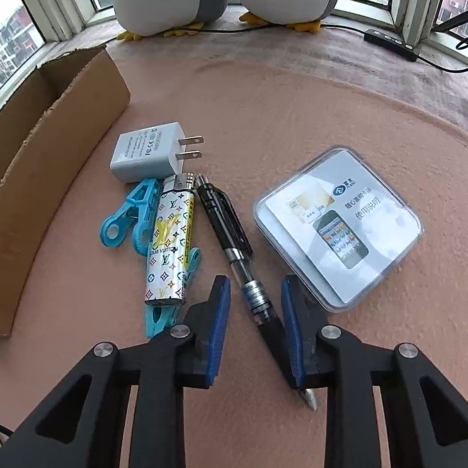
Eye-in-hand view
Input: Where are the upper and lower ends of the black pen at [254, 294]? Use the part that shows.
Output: [206, 171] and [307, 414]
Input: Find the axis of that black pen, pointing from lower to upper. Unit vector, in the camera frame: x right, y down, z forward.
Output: [-0.35, -0.89, 0.30]
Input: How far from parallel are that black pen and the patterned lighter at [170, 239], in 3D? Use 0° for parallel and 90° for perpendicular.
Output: 24 deg
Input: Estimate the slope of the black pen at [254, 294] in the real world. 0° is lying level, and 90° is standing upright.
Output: 5 deg
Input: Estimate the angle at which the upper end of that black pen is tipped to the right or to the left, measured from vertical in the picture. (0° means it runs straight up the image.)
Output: to the left by 23 deg
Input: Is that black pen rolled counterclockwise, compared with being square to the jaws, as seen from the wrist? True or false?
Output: true
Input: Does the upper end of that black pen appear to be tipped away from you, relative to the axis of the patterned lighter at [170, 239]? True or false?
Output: false
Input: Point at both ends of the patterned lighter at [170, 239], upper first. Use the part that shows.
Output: [181, 171] and [163, 307]
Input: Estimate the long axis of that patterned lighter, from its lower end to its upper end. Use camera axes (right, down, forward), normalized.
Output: [-0.01, -0.85, 0.52]
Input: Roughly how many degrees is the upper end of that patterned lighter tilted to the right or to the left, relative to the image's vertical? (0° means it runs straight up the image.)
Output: to the right by 7 deg
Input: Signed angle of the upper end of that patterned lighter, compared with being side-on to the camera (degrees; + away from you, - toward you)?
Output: 32
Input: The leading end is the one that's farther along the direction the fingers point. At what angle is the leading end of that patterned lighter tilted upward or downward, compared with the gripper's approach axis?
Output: upward by 40 deg
